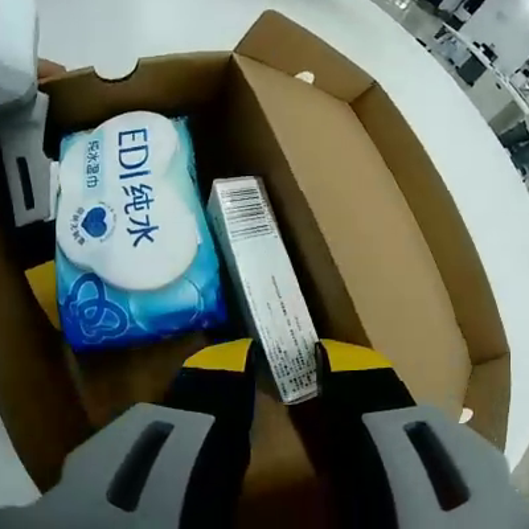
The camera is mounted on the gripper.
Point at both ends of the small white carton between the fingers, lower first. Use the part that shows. (x=310, y=398) and (x=227, y=176)
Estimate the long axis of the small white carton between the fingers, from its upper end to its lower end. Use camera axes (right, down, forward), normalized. x=0.34, y=0.92, z=-0.17
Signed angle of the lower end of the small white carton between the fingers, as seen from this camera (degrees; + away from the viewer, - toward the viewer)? -6
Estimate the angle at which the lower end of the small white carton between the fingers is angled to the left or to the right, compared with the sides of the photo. 21 deg right.
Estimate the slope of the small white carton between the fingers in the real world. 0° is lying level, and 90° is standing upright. 1 deg.
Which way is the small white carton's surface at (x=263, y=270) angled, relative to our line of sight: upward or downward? Up.
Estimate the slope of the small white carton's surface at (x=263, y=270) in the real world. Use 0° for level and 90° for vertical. 6 deg.
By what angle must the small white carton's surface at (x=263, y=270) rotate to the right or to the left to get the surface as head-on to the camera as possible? Turn it 13 deg left.
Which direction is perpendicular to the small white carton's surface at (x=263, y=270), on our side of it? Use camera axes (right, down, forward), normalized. x=0.22, y=-0.23, z=-0.95
